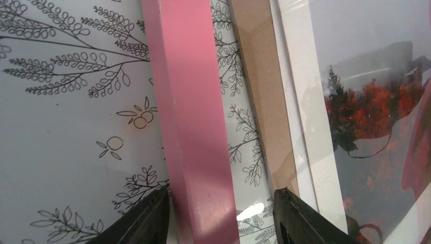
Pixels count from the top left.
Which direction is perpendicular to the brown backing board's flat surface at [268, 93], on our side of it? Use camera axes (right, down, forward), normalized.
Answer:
[0.45, 0.05, -0.89]
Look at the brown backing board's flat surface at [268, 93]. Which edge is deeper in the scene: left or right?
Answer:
the right edge
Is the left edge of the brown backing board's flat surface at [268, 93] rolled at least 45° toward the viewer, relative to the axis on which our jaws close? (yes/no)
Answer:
no
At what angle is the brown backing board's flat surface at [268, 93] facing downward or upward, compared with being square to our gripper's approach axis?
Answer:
21° upward
